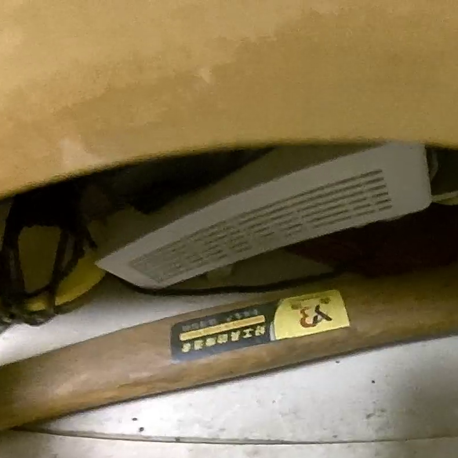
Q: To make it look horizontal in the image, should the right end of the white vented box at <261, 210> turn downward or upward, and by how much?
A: Turn it down by 18 degrees
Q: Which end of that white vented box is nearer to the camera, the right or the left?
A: Right
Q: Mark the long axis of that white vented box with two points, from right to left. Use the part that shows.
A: <428, 165> and <101, 274>
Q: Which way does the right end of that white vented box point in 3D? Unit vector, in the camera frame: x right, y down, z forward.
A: [0.81, -0.27, -0.52]
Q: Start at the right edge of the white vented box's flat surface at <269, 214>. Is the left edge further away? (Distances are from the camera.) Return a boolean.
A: True
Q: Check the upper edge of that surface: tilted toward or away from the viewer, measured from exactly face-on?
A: Toward
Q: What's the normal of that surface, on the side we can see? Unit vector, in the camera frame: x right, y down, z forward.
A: [-0.14, 0.77, -0.63]
